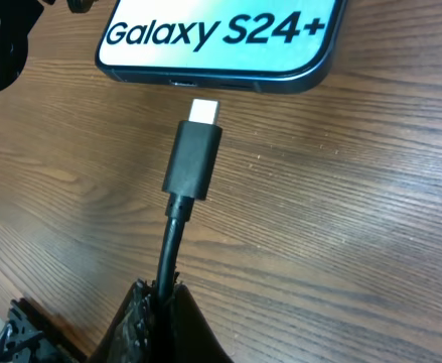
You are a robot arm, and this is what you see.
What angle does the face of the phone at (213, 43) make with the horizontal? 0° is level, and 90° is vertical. 11 degrees
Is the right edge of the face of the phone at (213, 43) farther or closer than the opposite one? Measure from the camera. closer
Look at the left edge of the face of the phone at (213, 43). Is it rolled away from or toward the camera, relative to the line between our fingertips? away
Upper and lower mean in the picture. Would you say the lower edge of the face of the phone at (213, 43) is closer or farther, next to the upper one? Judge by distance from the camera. closer
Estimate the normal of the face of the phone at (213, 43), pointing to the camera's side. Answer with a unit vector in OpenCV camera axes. x=-0.35, y=-0.25, z=-0.90
